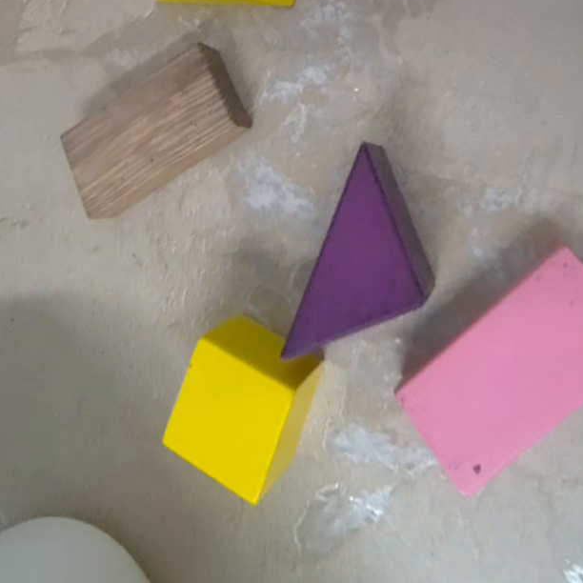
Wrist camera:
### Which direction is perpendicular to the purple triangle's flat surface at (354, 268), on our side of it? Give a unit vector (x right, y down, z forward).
x=-0.30, y=0.14, z=-0.94

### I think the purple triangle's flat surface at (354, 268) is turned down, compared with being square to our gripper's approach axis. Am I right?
no

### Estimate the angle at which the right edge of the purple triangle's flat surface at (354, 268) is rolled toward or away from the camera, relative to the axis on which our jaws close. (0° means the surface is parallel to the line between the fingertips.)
17 deg toward

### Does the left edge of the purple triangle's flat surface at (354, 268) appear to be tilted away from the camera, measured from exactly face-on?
yes

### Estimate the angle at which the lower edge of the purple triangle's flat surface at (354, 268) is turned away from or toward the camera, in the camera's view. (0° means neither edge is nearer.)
7 deg away

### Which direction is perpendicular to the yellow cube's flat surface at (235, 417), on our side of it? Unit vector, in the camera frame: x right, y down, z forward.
x=-0.31, y=0.15, z=-0.94

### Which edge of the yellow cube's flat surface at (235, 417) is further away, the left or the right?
left

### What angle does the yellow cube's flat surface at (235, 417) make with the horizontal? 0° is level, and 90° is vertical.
1 deg

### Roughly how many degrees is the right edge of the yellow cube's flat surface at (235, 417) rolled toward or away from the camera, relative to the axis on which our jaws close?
18 deg toward

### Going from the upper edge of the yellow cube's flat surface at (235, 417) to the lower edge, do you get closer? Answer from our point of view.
no

